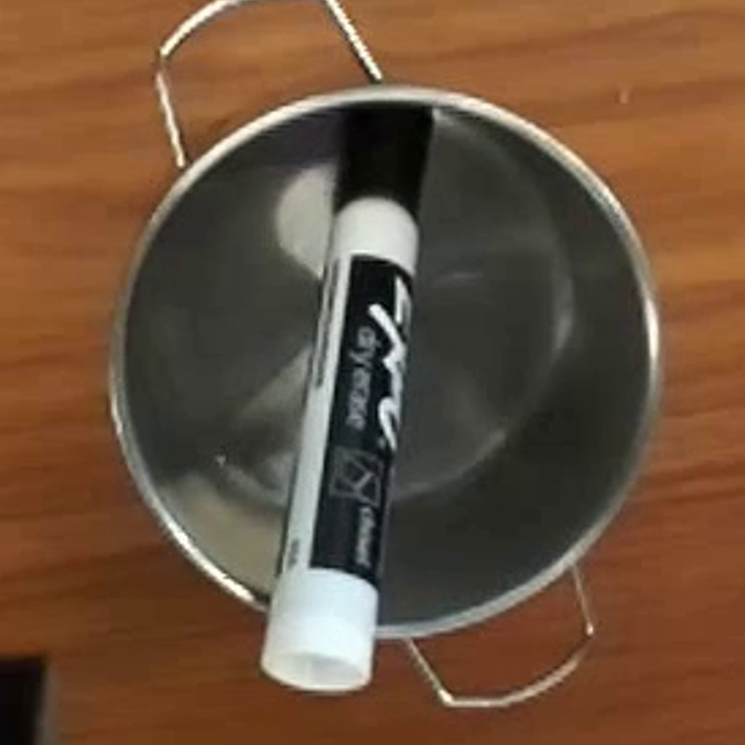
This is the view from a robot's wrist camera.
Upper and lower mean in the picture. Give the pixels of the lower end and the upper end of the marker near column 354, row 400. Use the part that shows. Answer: column 323, row 693 and column 385, row 102
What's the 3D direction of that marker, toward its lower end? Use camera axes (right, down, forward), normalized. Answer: x=-0.08, y=0.81, z=-0.58
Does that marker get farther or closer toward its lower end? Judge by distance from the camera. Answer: Closer.
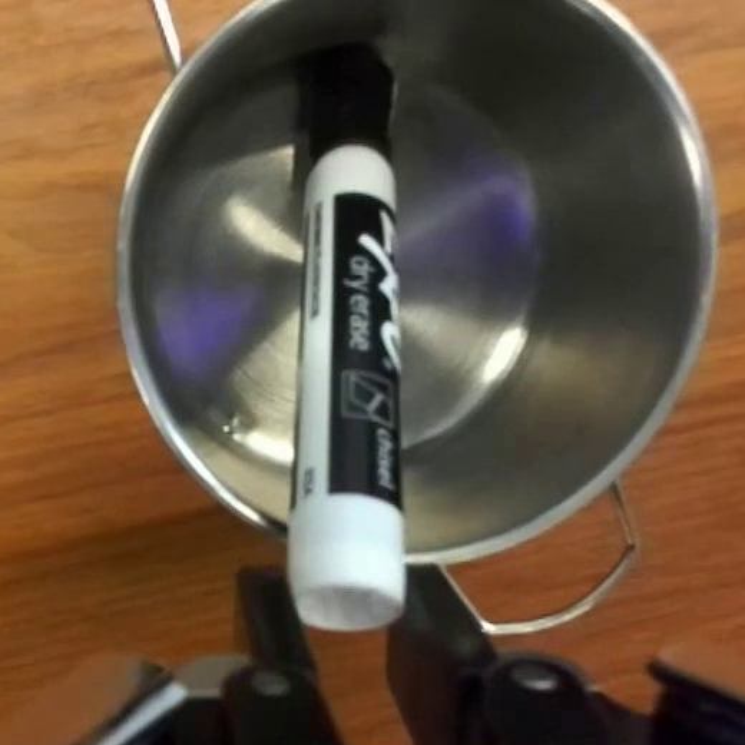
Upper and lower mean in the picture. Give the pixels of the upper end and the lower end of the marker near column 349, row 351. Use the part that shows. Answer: column 353, row 45 and column 345, row 631
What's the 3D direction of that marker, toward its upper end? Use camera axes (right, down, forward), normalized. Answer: x=-0.01, y=-0.84, z=0.54
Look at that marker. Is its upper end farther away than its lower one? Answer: Yes.
